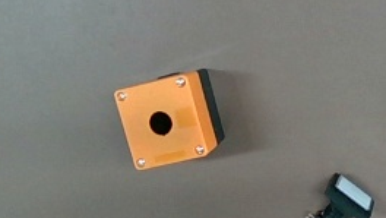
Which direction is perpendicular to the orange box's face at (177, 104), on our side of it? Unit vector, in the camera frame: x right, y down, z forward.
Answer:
x=-0.31, y=0.14, z=-0.94
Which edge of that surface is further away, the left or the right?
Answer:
left
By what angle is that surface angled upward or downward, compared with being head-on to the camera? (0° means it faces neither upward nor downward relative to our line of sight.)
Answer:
8° down
